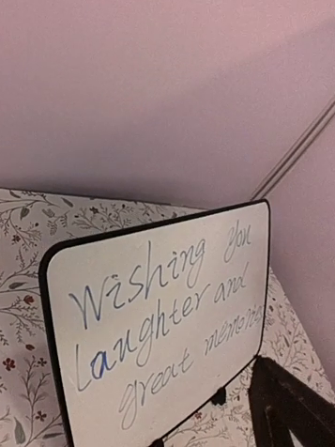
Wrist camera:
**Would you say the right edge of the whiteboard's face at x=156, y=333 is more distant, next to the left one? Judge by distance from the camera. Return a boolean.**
true

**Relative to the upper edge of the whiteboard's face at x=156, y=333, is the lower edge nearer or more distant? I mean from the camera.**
more distant

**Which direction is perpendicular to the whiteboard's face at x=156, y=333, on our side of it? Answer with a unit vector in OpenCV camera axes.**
(0.76, 0.08, -0.65)

